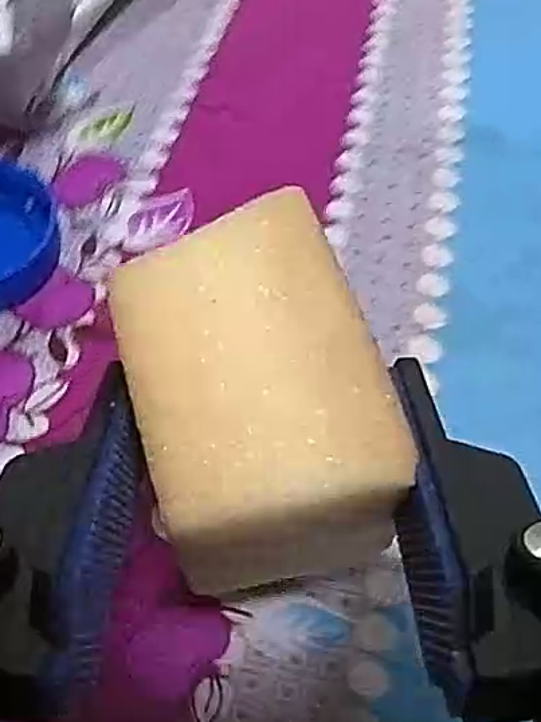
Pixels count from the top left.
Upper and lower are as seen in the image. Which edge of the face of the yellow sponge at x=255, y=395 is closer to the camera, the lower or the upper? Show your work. Normal (right, down, forward): [-0.18, -0.45, -0.87]
Result: lower
